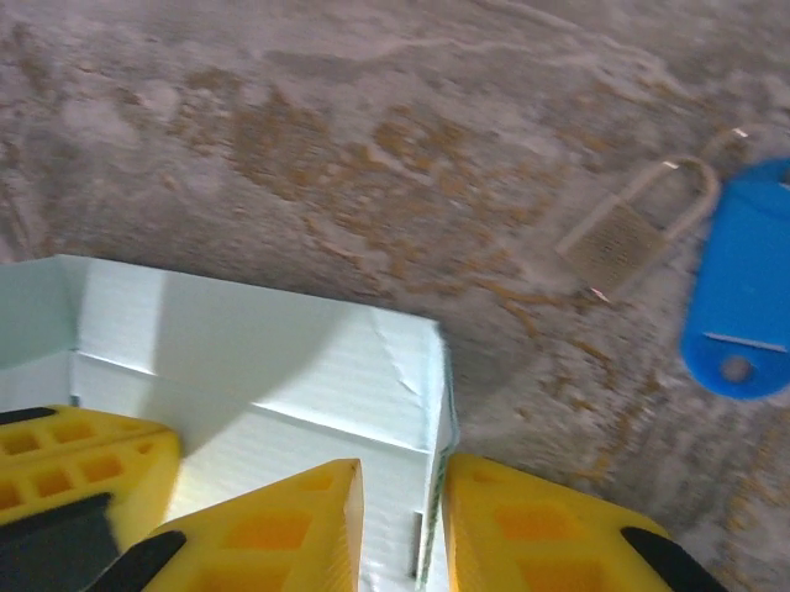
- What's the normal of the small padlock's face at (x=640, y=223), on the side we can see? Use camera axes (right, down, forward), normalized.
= x=-0.40, y=0.09, z=-0.91
